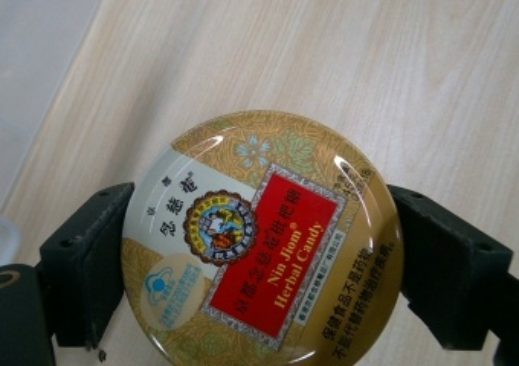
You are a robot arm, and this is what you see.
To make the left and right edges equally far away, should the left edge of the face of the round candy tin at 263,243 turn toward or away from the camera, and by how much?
Turn it away from the camera by 5 deg
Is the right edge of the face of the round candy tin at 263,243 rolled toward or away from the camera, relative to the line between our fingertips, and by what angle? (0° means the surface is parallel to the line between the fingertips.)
Toward the camera by 1 deg
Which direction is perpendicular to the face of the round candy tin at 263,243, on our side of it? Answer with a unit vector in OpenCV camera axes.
(0.08, -0.02, -1.00)
